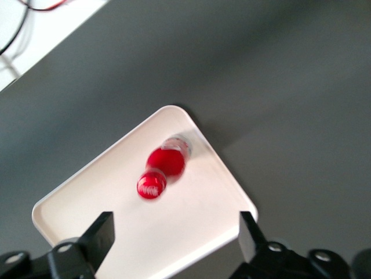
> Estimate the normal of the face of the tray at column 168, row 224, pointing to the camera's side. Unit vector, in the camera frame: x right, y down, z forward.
x=-0.08, y=0.16, z=-0.98
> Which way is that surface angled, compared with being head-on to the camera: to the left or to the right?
left
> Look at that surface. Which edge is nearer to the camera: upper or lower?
upper
